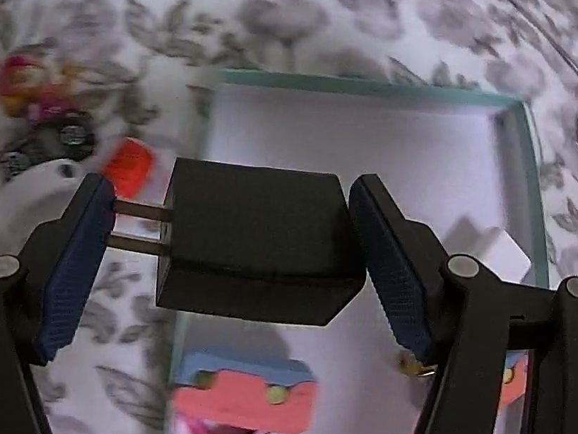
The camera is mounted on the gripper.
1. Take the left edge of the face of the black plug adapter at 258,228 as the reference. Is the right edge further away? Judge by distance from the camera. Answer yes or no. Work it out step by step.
Normal (right, down, forward): [0.23, -0.39, -0.89]
Result: yes
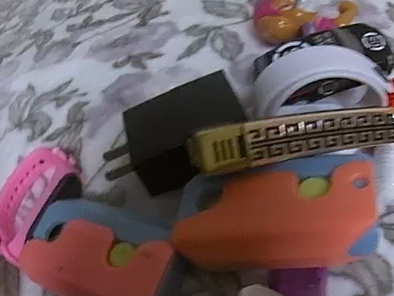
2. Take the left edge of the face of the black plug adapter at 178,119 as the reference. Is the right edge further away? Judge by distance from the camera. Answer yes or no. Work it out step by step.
Normal (right, down, forward): [-0.29, -0.61, -0.74]
Result: no
